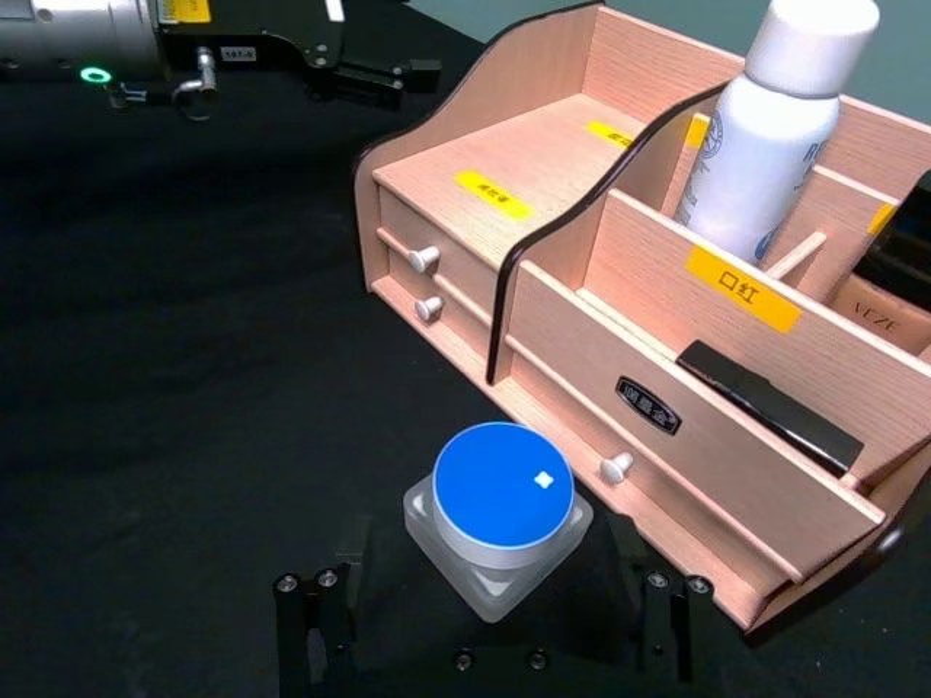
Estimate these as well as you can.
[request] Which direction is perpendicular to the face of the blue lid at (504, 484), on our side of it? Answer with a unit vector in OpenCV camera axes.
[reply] x=0.02, y=-0.67, z=-0.74
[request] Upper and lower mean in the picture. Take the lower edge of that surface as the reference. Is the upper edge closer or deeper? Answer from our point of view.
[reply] Deeper
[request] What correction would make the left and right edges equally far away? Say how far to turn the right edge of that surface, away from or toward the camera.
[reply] Turn it toward the camera by 5°
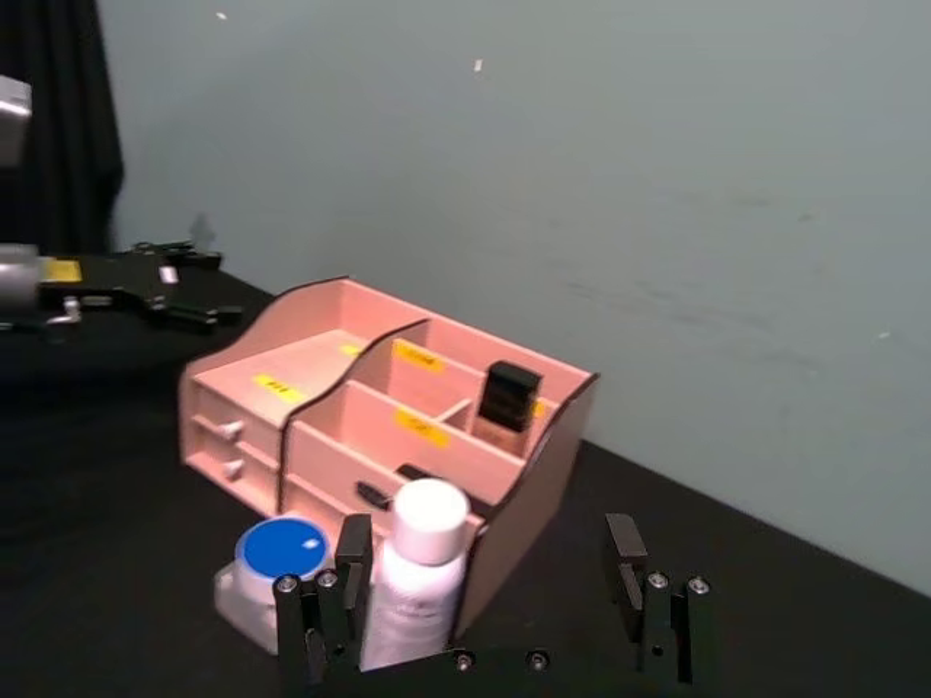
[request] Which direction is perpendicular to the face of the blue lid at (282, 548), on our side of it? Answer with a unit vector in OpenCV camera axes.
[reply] x=0.16, y=-0.91, z=-0.39
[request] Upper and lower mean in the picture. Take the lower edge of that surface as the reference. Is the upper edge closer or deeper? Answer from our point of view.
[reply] Deeper
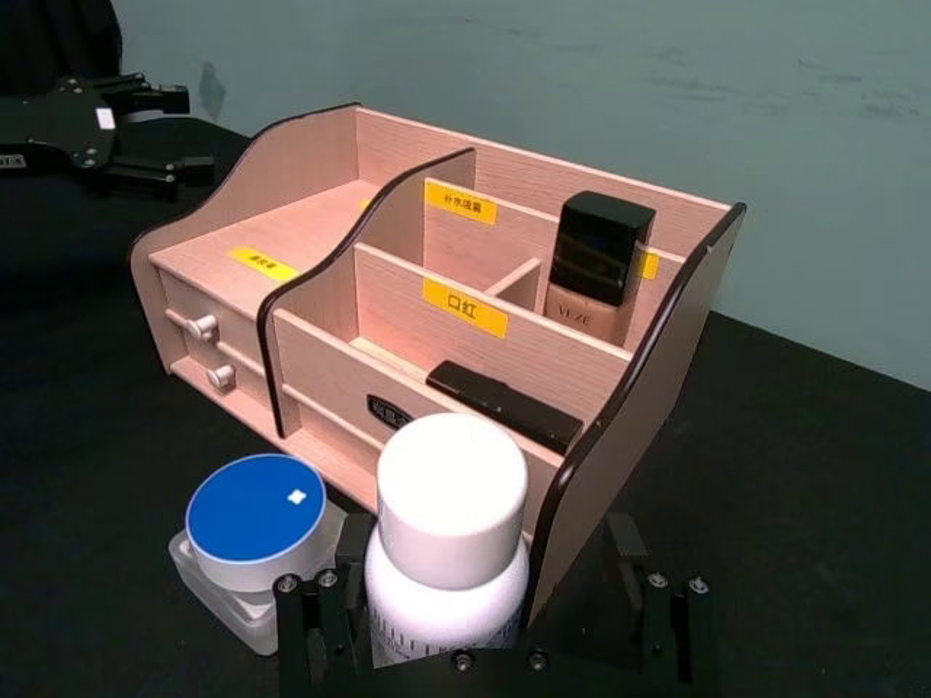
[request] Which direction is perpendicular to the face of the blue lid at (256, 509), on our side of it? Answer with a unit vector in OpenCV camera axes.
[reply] x=0.03, y=-0.80, z=-0.60
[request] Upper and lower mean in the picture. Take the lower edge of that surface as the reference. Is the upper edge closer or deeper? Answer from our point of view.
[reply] Deeper
